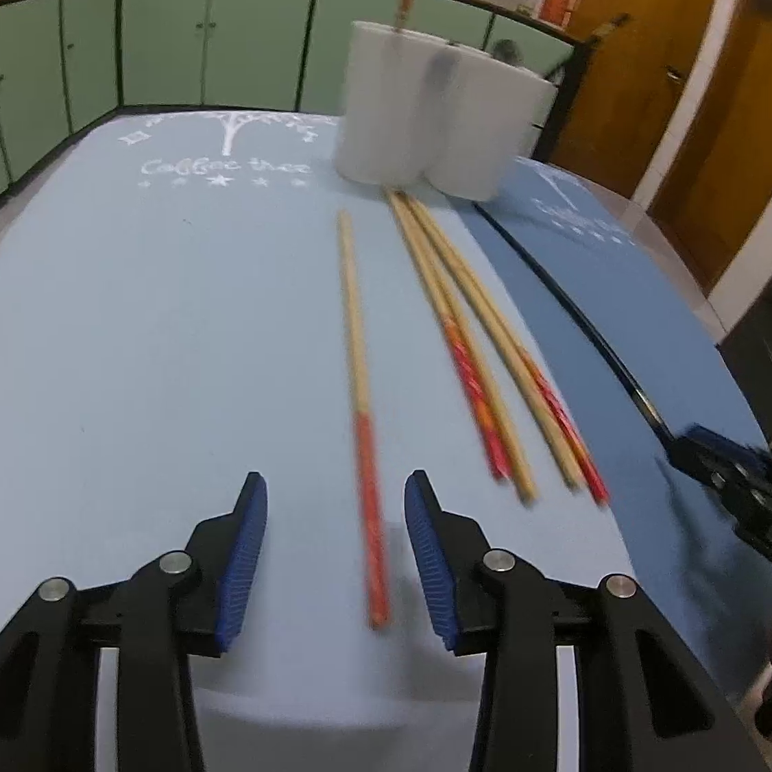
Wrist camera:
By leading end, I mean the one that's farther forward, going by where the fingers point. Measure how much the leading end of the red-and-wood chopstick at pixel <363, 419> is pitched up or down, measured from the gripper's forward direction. 36 degrees up.
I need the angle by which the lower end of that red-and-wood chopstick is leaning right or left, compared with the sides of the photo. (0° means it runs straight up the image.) 5 degrees right.
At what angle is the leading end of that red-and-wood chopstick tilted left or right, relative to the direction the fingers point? 3 degrees left.
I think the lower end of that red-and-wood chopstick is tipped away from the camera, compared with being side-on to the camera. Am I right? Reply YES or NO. NO
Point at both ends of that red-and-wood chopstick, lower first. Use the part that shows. <380, 628> and <342, 210>
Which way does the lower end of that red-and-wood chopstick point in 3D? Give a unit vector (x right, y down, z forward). (0.11, 0.80, -0.58)
